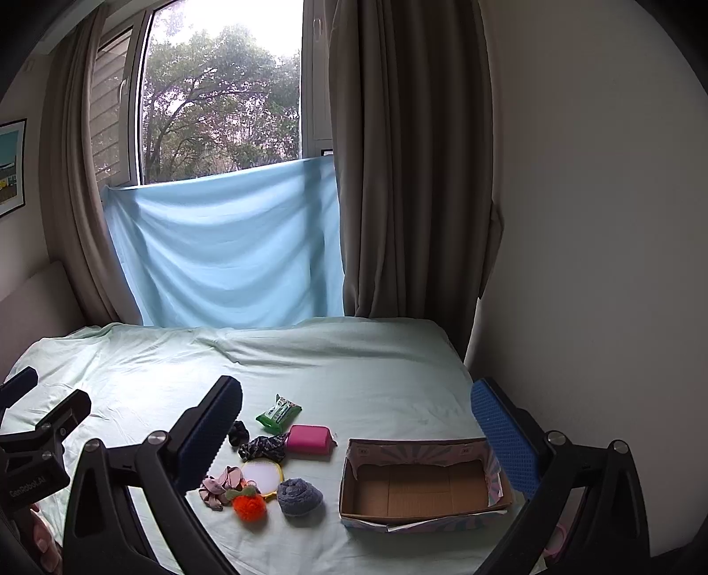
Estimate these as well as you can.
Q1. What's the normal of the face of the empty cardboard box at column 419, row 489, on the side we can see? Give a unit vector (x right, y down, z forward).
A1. x=-0.03, y=-0.88, z=-0.48

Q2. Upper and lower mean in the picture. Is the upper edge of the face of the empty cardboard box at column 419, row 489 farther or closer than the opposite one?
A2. farther

